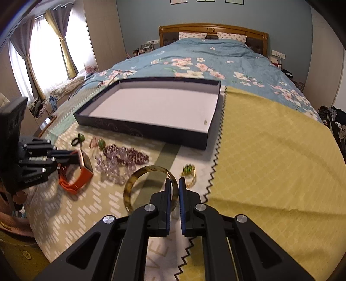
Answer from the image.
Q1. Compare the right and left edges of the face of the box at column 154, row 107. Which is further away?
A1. Left

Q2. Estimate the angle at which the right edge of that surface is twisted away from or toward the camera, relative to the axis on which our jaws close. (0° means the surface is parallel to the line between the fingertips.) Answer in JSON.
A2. {"direction": "toward", "degrees": 6}

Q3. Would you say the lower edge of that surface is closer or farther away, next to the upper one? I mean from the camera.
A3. Closer

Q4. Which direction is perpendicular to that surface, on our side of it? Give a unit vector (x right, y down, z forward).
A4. x=-0.10, y=-0.68, z=-0.72

